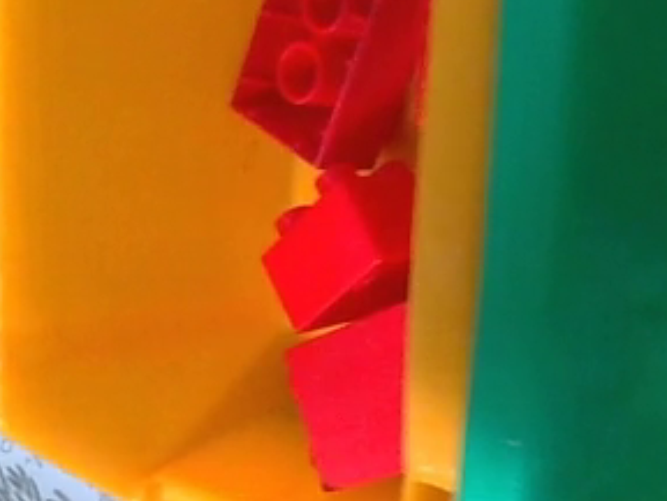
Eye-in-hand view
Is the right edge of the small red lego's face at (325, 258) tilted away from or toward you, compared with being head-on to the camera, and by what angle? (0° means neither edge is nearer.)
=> 47° toward
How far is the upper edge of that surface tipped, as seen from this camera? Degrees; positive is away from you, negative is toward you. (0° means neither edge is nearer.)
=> -3
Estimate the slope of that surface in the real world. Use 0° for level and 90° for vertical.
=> 3°
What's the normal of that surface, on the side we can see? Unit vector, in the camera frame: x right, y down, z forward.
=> [-0.72, 0.03, -0.69]
